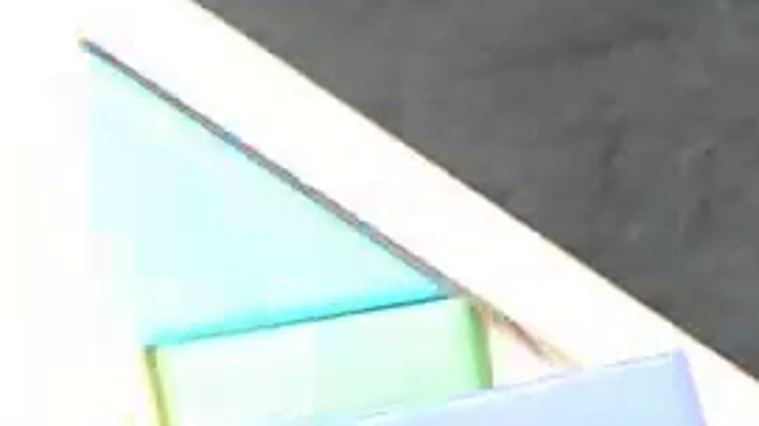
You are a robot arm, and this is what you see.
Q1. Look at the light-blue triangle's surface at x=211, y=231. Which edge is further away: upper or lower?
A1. The upper edge

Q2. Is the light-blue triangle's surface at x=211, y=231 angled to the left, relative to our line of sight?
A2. Yes

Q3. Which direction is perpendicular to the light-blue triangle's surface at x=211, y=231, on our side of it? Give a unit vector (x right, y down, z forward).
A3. [-0.27, -0.24, -0.93]

